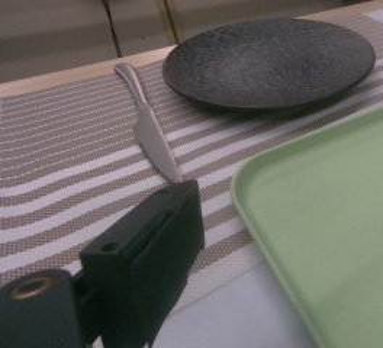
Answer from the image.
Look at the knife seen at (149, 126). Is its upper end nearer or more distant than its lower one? More distant
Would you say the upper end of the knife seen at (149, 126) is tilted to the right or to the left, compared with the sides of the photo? Left
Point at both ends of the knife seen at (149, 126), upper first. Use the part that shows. (126, 62) and (169, 185)
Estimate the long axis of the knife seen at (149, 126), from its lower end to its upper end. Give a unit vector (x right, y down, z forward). (-0.25, -0.61, 0.75)
